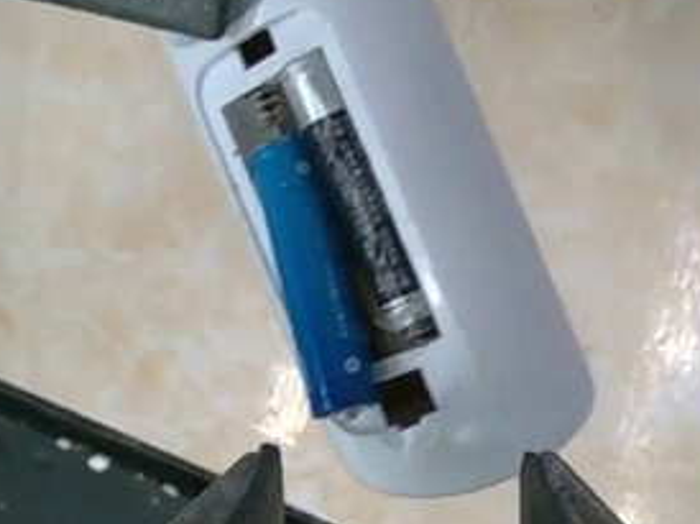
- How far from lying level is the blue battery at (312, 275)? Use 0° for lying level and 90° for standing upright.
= 7 degrees
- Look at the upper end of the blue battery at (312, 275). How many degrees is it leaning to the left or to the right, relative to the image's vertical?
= 16 degrees left
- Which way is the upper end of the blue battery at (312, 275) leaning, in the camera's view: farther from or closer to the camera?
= farther
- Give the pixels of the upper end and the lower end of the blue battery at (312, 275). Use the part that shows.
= (273, 137) and (351, 410)
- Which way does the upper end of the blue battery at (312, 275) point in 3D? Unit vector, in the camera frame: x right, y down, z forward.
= [-0.27, -0.95, 0.15]
